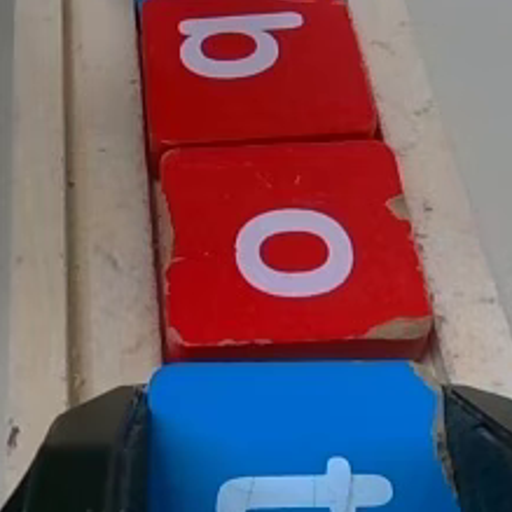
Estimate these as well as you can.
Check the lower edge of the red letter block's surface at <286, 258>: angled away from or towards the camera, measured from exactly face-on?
Towards
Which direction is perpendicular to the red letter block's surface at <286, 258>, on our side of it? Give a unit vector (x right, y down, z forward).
(0.03, -0.59, -0.81)
